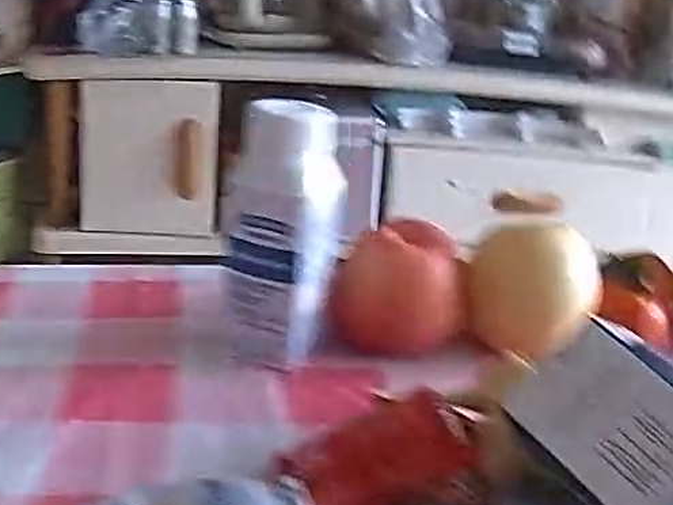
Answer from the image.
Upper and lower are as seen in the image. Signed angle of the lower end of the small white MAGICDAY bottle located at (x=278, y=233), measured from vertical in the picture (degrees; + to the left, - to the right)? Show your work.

Ends: lower (x=264, y=366); upper (x=292, y=100)
Result: 6

